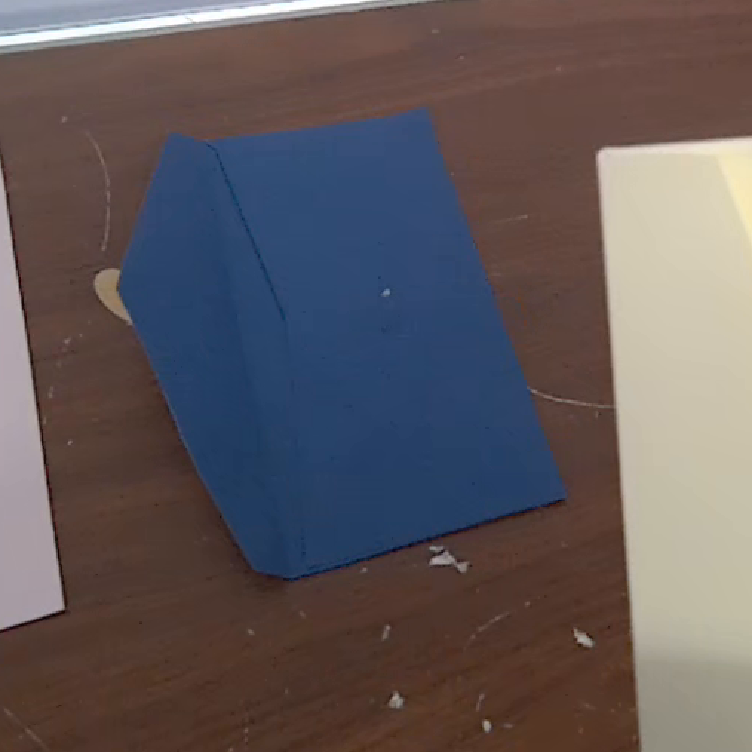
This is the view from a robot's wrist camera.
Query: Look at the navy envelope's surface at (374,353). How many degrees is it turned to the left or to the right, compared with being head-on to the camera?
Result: 0 deg.
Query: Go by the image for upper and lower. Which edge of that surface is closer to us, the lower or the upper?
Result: Lower.
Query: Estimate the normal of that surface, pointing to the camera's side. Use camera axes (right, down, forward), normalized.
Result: [0.00, -0.55, -0.84]
